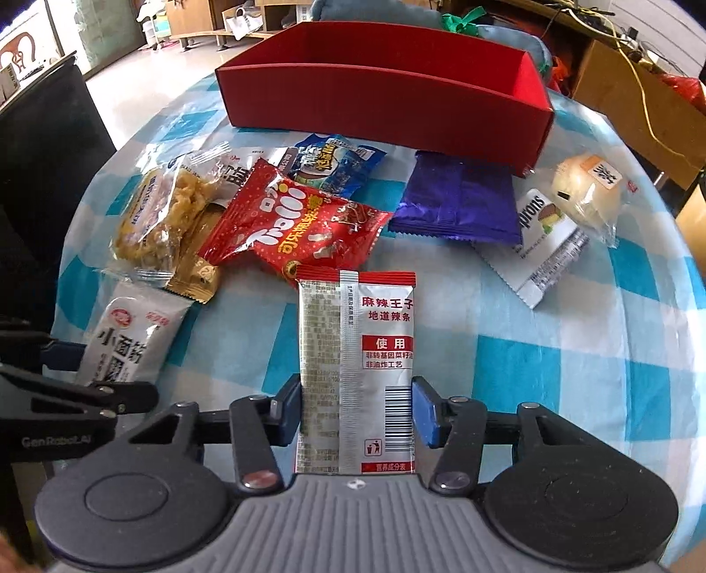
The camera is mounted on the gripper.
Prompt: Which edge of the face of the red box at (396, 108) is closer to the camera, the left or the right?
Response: The right edge

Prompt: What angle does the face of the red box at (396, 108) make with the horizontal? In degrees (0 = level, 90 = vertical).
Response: 86°

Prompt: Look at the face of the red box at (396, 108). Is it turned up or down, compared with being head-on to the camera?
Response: Down

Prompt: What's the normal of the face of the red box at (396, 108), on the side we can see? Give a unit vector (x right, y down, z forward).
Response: [-0.32, 0.81, -0.49]

